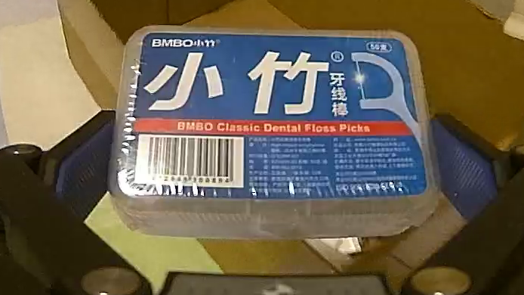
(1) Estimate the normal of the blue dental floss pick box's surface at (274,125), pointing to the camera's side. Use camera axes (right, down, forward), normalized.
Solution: [0.03, -0.41, -0.91]
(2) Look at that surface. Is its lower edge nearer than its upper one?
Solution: yes
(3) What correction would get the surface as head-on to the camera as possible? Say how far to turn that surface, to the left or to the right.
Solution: turn it left by 3°
